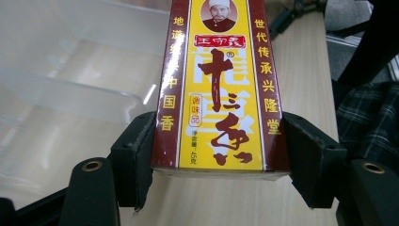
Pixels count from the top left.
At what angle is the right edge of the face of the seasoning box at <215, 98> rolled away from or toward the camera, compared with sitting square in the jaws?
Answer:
0 degrees
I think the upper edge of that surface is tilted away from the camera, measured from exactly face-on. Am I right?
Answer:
yes
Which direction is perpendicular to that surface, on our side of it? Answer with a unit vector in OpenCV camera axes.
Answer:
(0.01, -0.41, -0.91)
